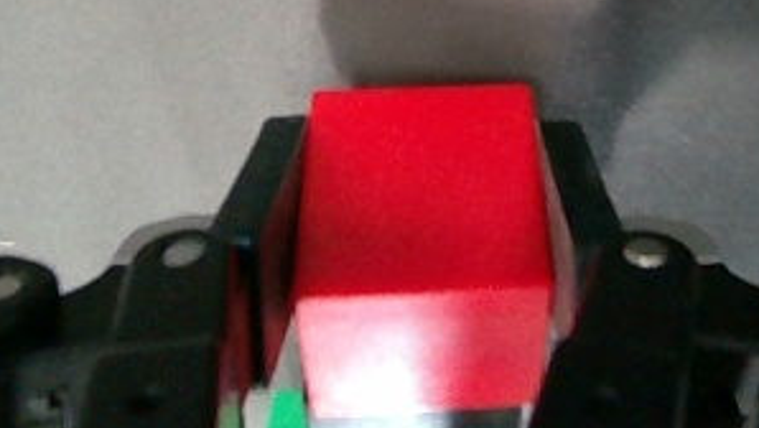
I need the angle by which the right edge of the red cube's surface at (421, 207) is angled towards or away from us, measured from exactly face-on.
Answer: 0 deg
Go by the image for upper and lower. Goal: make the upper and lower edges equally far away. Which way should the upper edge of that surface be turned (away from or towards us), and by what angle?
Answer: Turn it towards us by 33 deg
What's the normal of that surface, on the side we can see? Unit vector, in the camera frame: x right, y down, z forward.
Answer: (-0.03, -0.54, -0.84)
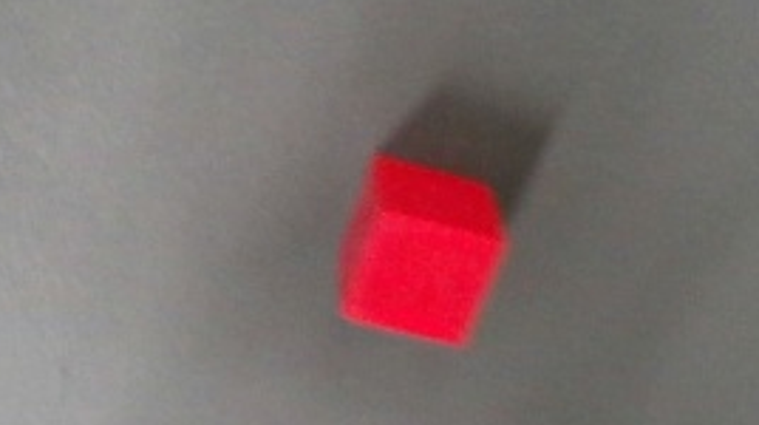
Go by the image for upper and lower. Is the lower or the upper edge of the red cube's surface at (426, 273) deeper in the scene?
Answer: Lower
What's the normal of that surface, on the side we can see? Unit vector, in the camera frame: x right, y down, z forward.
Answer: (0.04, 0.47, -0.88)
